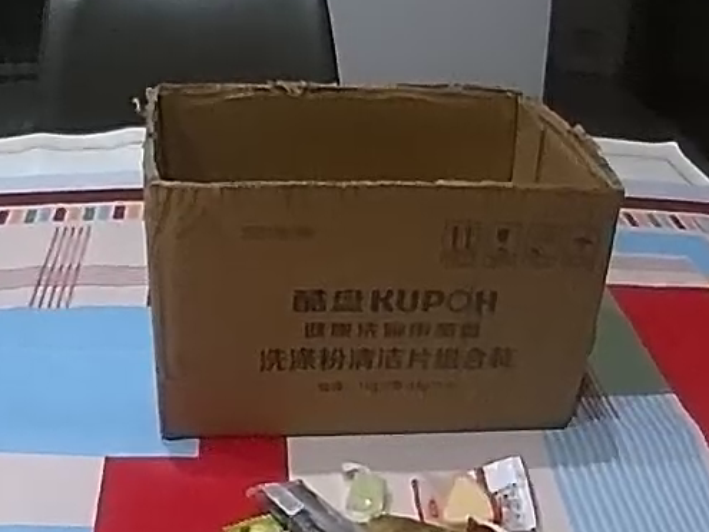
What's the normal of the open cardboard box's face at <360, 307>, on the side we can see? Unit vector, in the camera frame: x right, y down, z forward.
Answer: (0.15, 0.50, -0.85)
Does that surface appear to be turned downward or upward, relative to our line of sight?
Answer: Down.
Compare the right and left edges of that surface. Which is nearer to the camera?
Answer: Left.
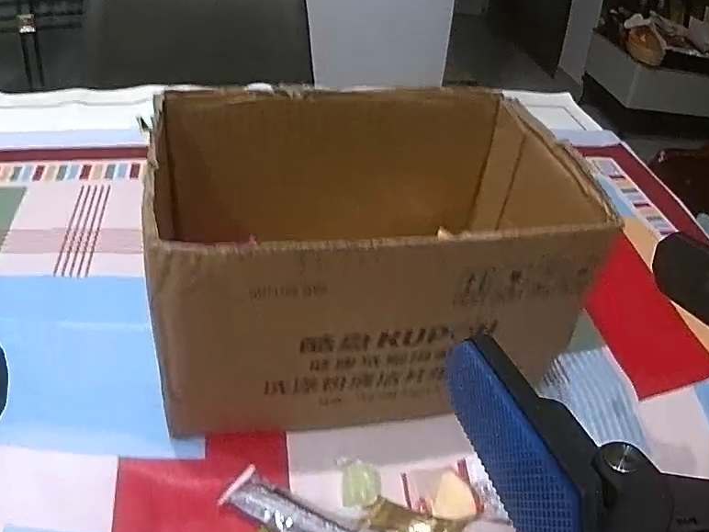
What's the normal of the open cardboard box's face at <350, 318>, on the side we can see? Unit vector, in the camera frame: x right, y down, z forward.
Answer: (0.21, 0.69, -0.70)
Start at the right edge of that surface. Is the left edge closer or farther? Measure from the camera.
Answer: Closer.
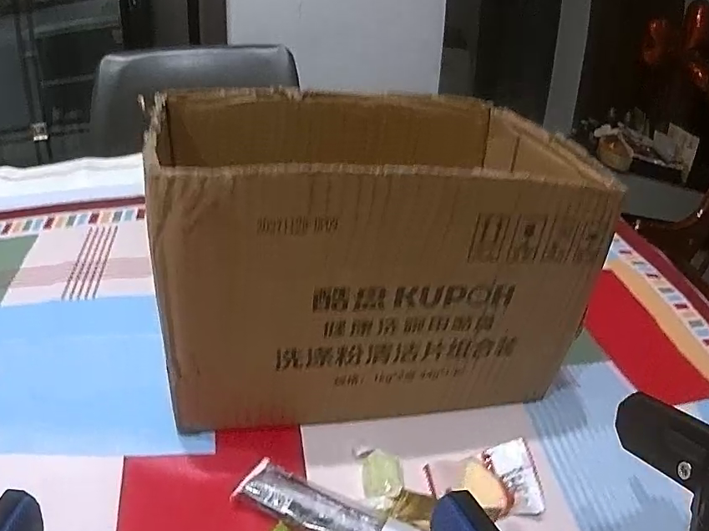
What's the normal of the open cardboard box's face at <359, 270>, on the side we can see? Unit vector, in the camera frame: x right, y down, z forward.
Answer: (0.24, 0.54, -0.81)
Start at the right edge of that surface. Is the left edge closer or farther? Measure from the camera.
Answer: Closer.
